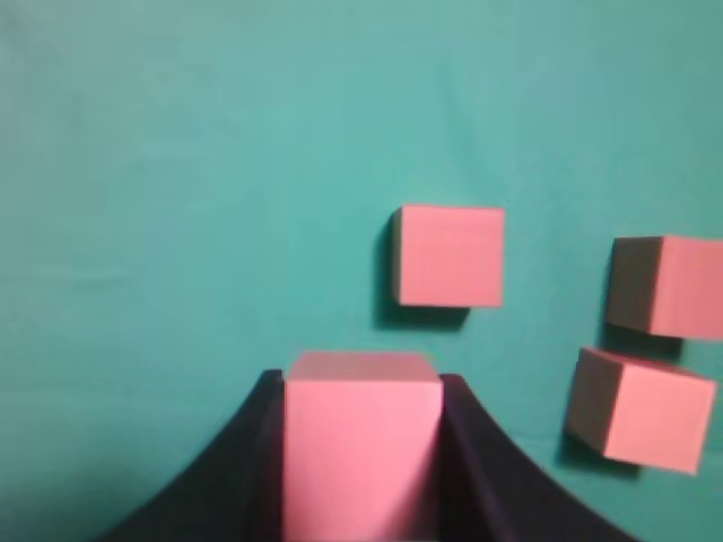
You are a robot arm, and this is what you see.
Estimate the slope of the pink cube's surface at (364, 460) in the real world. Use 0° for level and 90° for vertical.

11 deg.

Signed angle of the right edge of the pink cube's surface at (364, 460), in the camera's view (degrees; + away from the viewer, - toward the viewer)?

0

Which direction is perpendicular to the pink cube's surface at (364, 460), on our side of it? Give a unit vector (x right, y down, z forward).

[0.00, -0.09, -1.00]

